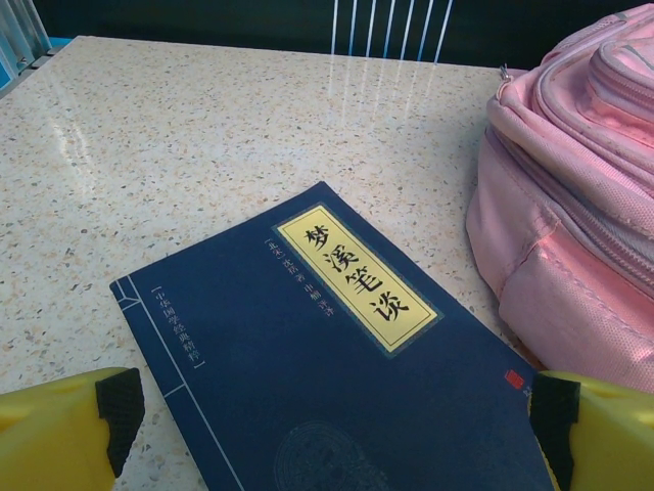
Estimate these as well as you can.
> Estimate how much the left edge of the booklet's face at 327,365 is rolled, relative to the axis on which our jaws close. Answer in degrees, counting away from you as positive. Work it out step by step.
Normal (right, down, forward): [0.03, -0.66, -0.75]
Line between the fingertips: [1.00, 0.00, -0.02]
Result: -3
